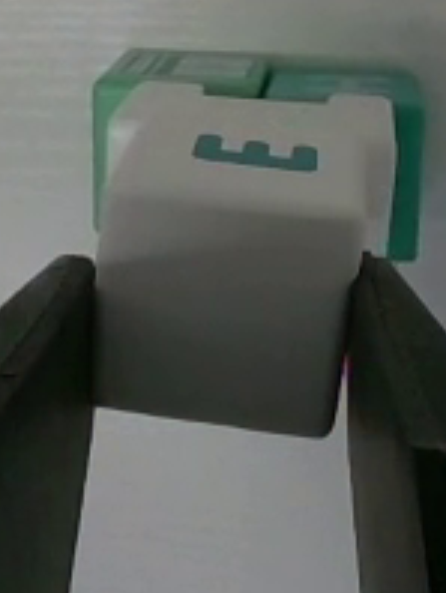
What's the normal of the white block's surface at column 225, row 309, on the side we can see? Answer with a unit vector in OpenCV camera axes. [-0.13, 0.33, -0.94]
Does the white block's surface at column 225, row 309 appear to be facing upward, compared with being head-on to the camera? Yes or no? No.
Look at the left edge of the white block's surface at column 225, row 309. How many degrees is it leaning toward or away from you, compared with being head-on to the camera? Away by 8°.
